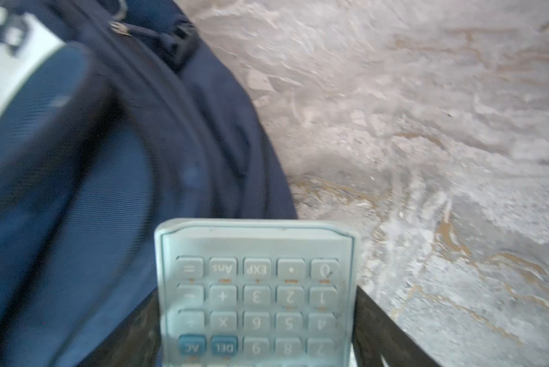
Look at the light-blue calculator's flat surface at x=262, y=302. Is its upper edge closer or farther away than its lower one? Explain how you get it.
Normal (right, down, forward): (0.11, 0.13, -0.99)
Result: Closer.
